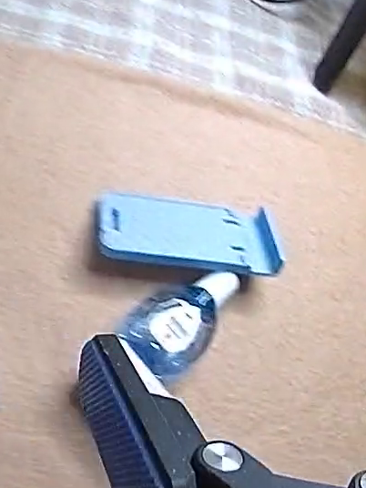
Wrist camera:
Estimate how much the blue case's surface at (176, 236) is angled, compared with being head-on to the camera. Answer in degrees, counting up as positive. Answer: 46
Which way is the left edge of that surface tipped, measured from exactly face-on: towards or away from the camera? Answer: Towards.
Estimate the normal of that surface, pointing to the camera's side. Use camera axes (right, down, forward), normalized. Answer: x=0.28, y=-0.68, z=-0.68
